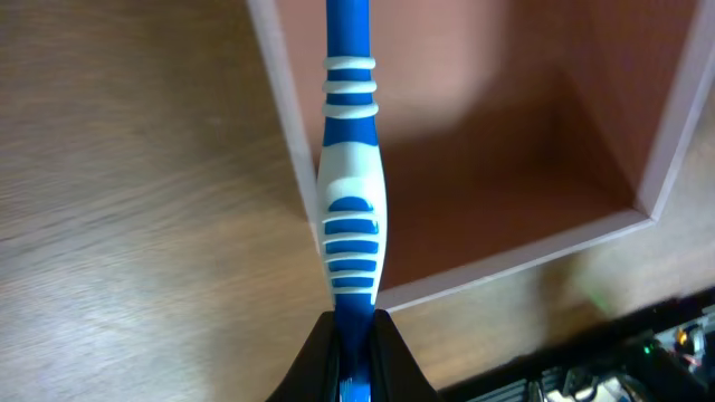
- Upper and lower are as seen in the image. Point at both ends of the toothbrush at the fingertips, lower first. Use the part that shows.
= (354, 401) and (347, 0)
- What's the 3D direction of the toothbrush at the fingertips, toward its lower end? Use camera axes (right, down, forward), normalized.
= x=0.01, y=0.98, z=0.17
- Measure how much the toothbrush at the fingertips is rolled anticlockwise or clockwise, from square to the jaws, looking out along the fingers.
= anticlockwise by 1 deg
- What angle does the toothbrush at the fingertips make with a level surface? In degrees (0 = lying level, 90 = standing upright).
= 20 deg
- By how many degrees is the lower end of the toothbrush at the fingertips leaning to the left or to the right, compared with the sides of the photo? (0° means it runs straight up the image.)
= to the right by 1 deg
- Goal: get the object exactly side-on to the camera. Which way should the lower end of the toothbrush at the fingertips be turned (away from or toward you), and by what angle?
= turn it toward me by 13 deg
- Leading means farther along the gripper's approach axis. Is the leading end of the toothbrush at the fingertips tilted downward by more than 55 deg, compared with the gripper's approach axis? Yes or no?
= no
